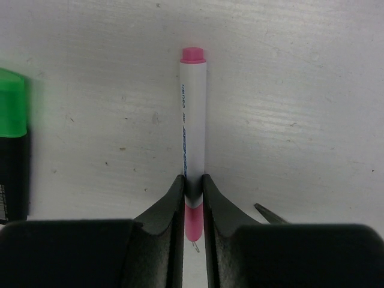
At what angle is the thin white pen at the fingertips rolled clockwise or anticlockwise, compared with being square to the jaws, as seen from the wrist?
0 degrees
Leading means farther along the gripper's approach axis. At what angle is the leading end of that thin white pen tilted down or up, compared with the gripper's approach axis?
Up by 64 degrees
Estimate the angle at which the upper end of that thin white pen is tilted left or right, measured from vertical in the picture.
0 degrees
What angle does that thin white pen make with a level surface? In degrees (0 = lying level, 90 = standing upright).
1 degree
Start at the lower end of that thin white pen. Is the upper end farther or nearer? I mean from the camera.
Nearer
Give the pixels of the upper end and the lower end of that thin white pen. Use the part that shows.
(193, 47) and (193, 250)
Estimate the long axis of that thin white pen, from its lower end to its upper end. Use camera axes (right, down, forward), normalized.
x=0.00, y=-0.92, z=-0.40
